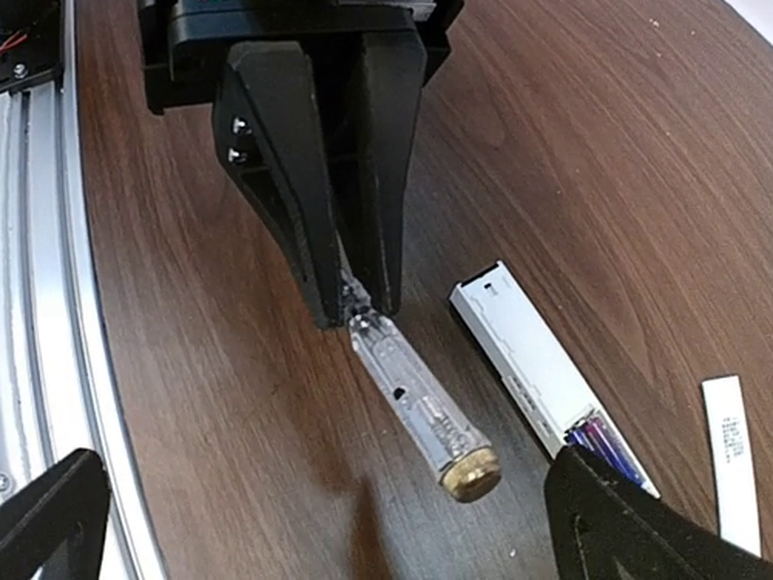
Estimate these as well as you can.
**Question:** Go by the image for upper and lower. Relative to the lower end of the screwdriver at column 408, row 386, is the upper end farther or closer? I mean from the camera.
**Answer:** farther

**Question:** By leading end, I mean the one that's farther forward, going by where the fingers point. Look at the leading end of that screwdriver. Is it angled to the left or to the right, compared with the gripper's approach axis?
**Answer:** left

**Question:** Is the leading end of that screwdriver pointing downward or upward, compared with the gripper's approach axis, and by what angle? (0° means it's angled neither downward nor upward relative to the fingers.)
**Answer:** up by 8 deg

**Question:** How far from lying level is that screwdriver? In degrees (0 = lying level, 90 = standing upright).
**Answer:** 23 deg

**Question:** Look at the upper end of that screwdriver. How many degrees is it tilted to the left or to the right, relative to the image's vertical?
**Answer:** left by 34 deg

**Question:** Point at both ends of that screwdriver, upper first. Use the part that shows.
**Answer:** column 334, row 277 and column 483, row 495

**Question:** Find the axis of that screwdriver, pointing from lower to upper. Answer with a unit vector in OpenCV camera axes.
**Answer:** (-0.46, -0.60, 0.66)

